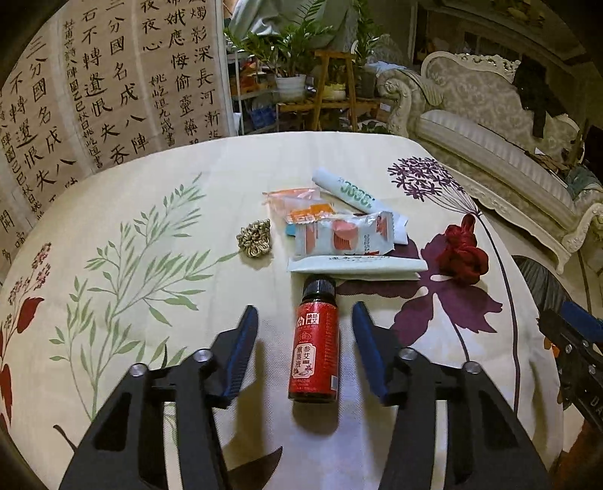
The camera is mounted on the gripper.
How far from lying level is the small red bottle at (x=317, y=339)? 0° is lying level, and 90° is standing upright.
5°
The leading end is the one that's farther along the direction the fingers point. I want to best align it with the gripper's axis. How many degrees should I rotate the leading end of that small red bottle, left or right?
turn it 8° left
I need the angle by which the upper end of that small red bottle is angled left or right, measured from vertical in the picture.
5° right
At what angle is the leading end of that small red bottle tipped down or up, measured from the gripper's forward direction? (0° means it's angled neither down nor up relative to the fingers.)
30° up
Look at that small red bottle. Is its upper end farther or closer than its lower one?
farther
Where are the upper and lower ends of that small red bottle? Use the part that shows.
(x=322, y=275) and (x=310, y=402)
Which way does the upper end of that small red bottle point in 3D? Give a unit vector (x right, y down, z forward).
[0.12, -0.68, 0.72]
